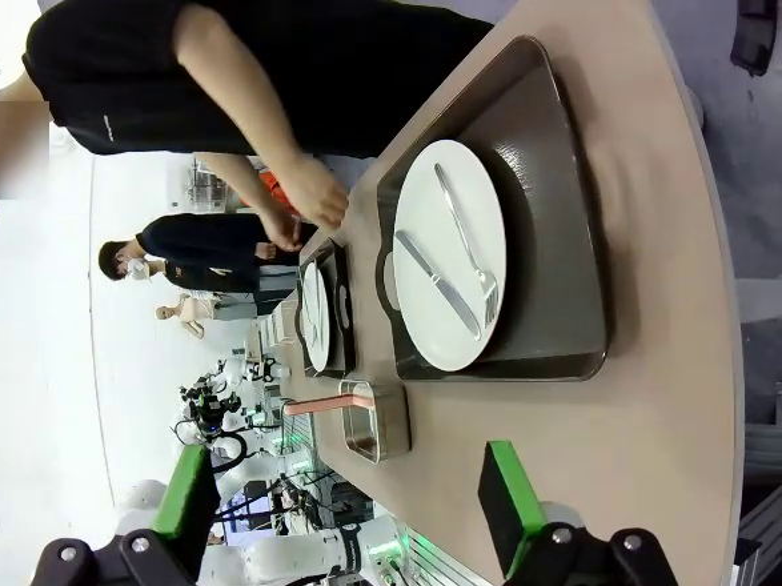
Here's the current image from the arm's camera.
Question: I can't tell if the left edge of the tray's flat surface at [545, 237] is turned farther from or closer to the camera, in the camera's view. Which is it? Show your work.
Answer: Normal (right, down, forward): (-0.89, 0.04, -0.45)
Result: farther from the camera

